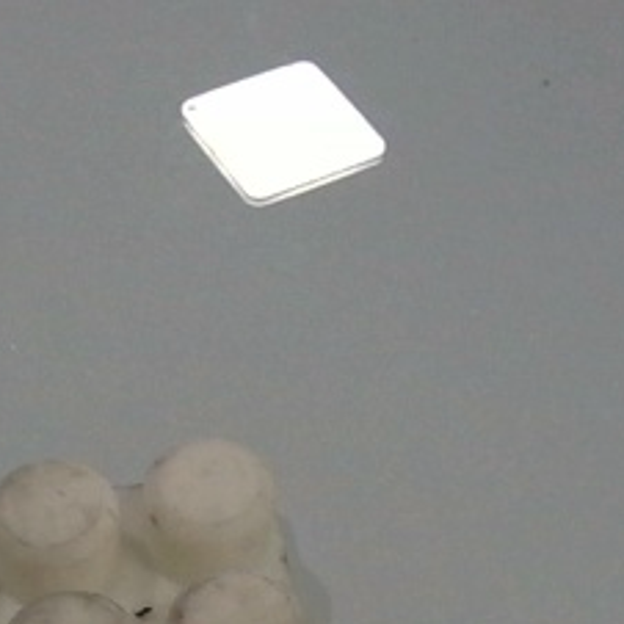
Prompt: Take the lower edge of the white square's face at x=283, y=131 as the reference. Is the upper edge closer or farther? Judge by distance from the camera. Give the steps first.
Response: Normal (right, down, forward): x=0.07, y=-0.74, z=-0.66
Result: Farther

